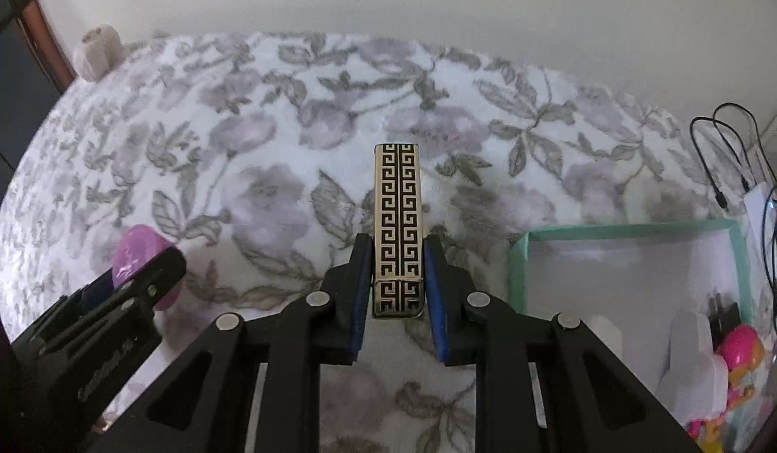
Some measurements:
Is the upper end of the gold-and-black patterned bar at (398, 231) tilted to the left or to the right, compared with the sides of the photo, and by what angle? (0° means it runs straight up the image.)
1° left.
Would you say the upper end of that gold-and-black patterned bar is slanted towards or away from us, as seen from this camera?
Away.
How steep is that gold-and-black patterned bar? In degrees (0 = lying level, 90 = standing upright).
0°.
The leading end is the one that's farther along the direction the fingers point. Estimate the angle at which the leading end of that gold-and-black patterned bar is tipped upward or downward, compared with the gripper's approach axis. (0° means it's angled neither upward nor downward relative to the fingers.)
40° up.
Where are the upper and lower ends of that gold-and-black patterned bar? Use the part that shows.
(396, 143) and (399, 318)
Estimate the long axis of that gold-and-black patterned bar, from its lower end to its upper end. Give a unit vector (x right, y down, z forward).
x=0.00, y=-0.92, z=0.39
